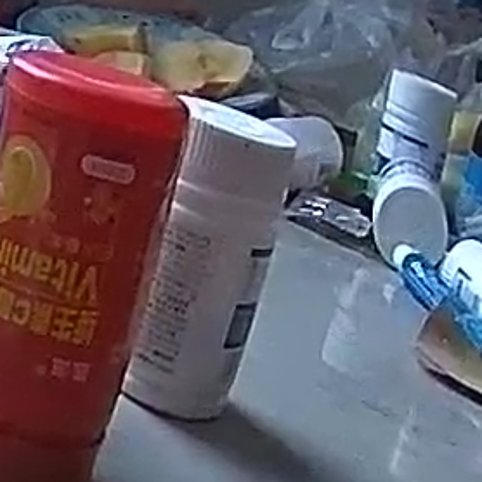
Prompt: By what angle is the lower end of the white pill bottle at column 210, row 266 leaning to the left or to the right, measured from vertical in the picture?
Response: 15° to the left

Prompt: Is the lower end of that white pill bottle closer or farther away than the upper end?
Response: Farther away

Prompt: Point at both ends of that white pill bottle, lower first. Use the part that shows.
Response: column 165, row 419 and column 246, row 111

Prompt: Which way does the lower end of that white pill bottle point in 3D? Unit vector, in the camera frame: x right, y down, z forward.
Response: x=-0.30, y=0.93, z=0.20

